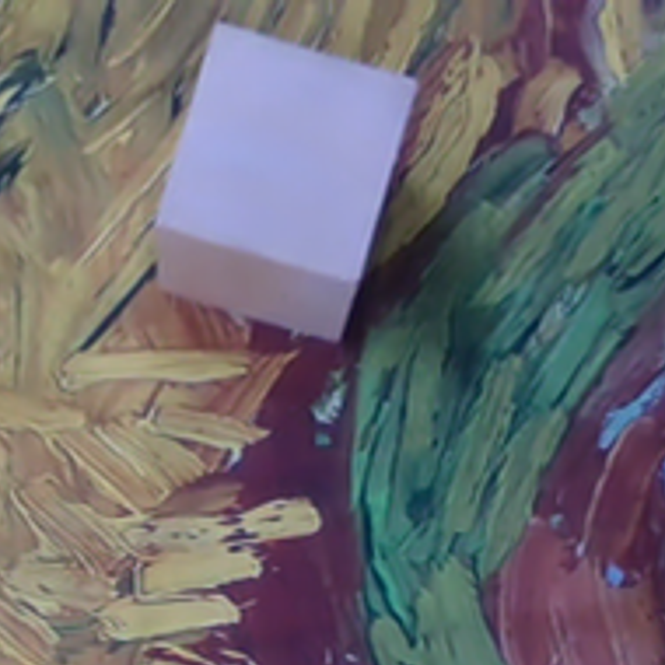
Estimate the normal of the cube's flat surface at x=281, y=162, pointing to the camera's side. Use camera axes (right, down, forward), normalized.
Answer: (0.08, -0.26, -0.96)
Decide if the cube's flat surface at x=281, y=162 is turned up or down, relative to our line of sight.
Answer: up
